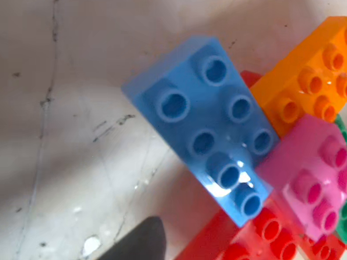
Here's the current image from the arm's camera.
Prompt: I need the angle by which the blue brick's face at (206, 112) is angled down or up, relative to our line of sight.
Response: 13 degrees down

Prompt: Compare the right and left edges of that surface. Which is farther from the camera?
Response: Right

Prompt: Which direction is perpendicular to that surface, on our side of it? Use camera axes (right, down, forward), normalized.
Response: (0.25, 0.26, -0.93)

